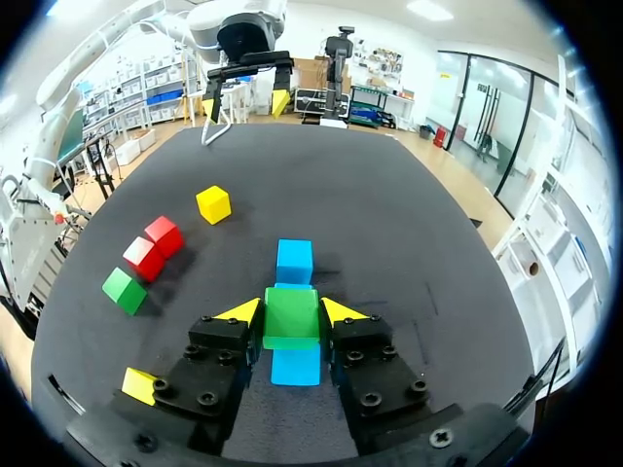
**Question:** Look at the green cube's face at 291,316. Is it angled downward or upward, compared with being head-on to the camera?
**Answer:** up

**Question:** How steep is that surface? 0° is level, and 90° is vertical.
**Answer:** 1 degree

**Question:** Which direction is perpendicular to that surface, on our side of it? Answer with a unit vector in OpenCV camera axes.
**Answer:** x=0.10, y=-0.70, z=-0.71

